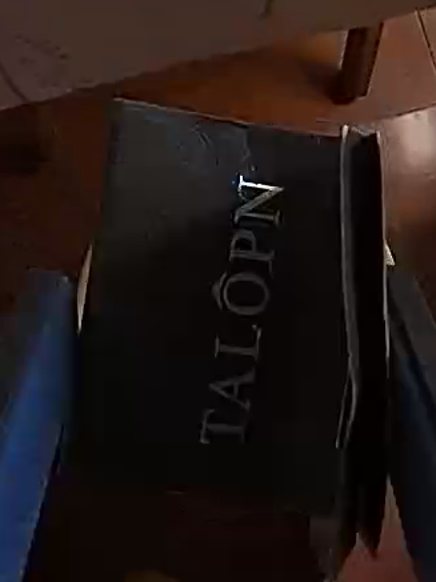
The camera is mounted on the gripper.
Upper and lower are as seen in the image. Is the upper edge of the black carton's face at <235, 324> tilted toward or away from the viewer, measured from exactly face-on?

away from the viewer

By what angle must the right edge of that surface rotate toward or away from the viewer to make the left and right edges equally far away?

turn it 2° away from the viewer

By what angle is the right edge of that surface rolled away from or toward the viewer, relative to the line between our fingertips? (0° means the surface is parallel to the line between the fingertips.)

5° toward the viewer

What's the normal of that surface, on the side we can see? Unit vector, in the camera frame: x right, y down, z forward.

(-0.05, -0.31, -0.95)

